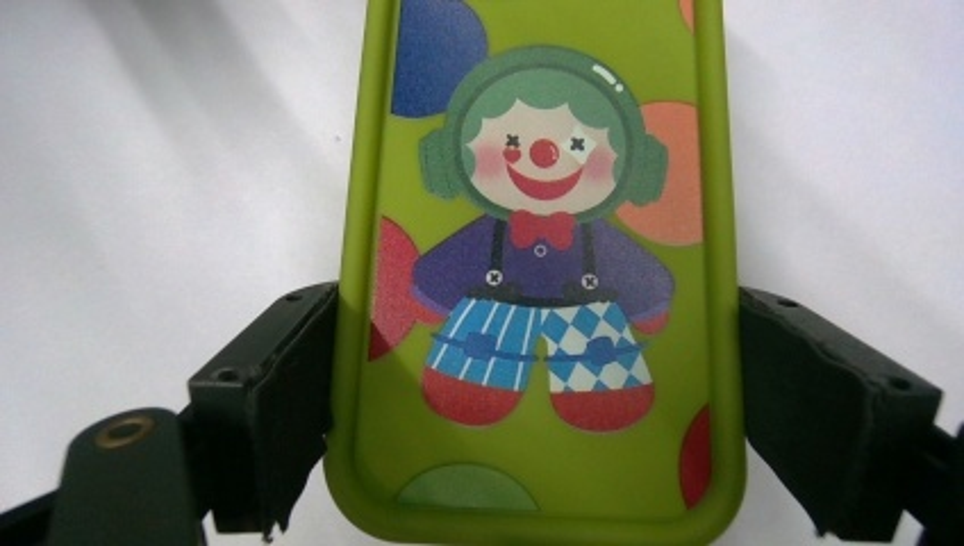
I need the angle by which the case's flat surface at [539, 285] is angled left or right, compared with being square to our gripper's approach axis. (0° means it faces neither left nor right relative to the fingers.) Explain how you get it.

Normal (right, down, forward): x=-0.03, y=-0.19, z=-0.98
Fingers: x=-0.01, y=-0.31, z=0.95
Result: Left by 3°.

